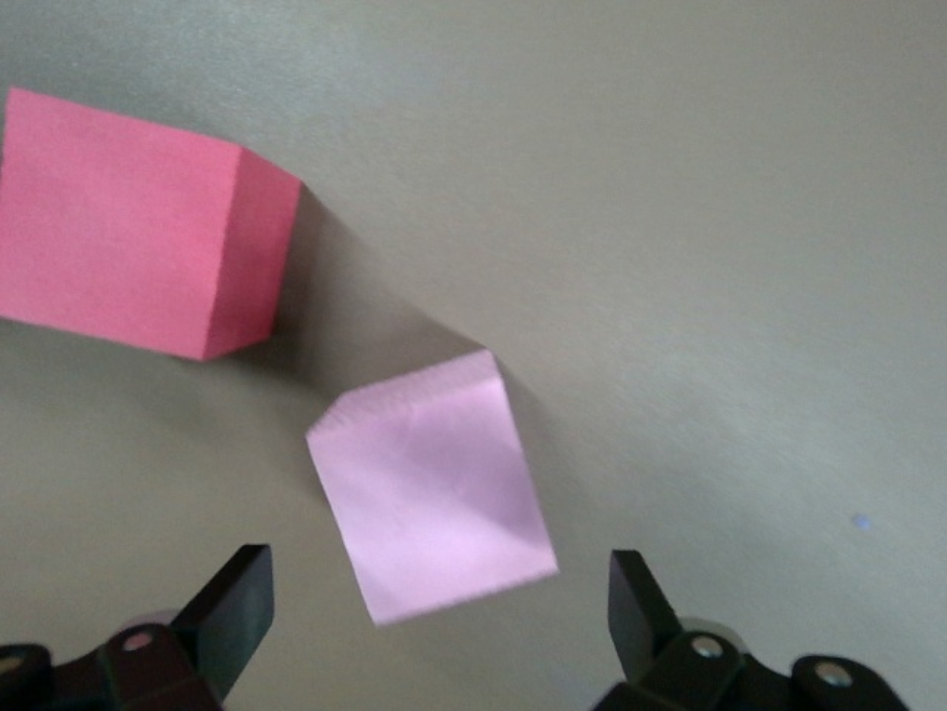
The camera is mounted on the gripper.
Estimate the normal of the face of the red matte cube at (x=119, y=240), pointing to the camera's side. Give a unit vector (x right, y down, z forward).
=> (0.05, 0.15, -0.99)
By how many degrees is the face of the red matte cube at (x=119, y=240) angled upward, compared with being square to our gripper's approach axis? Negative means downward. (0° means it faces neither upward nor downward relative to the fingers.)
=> -4
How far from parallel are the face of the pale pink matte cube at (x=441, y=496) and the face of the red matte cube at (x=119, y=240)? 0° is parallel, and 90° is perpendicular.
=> 0 degrees
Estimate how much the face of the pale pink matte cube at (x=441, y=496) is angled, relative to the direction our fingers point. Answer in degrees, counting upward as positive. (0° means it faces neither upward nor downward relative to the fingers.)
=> -5
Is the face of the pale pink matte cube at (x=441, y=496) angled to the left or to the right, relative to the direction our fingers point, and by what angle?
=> 3 degrees right
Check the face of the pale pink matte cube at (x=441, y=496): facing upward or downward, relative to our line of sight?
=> down
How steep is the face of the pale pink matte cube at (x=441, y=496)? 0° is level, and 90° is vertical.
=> 1 degree
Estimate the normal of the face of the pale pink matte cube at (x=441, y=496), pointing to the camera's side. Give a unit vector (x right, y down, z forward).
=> (0.05, 0.15, -0.99)
